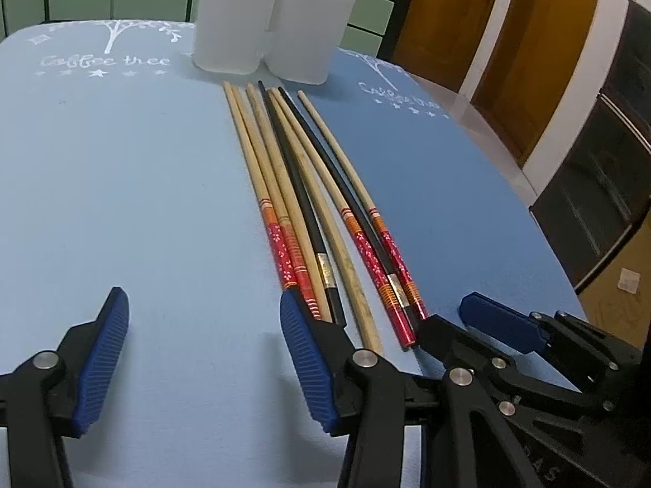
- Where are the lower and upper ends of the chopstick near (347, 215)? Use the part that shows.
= (410, 347) and (270, 90)
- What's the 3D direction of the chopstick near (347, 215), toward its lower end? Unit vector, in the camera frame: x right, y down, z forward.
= [0.37, 0.78, -0.50]
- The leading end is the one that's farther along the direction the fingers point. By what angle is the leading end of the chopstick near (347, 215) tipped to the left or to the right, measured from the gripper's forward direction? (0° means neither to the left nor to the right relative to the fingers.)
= To the left by 10 deg.
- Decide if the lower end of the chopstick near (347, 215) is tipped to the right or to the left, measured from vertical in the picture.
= To the right.
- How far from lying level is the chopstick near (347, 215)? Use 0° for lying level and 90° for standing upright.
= 0 deg.
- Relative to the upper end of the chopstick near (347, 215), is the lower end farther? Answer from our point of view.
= Nope.
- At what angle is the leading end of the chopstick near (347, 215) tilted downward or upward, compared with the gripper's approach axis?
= Upward by 31 deg.
